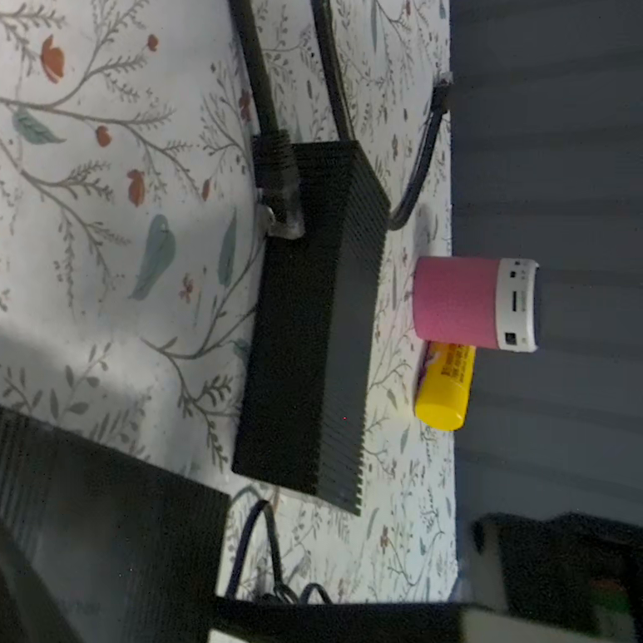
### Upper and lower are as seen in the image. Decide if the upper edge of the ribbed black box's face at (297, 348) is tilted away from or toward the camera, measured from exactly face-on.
away

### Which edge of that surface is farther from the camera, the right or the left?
left

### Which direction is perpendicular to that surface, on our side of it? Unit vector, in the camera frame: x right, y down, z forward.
x=-0.20, y=-0.28, z=-0.94

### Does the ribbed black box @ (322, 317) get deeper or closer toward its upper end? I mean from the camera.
deeper

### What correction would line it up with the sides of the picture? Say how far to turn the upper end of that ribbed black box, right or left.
turn it left by 11°

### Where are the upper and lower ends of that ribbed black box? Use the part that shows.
(357, 142) and (287, 490)

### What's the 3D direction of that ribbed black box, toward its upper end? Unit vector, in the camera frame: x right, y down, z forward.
x=0.20, y=-0.94, z=0.29

